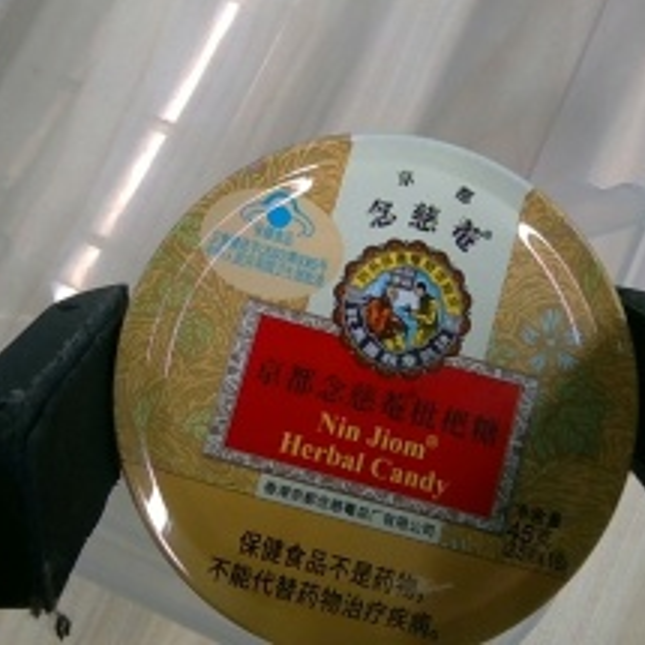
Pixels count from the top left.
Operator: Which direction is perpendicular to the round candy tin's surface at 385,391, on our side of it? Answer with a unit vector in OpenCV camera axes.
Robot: x=0.04, y=0.03, z=-1.00
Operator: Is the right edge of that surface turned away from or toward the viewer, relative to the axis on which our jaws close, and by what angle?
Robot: 1 degree away from the viewer
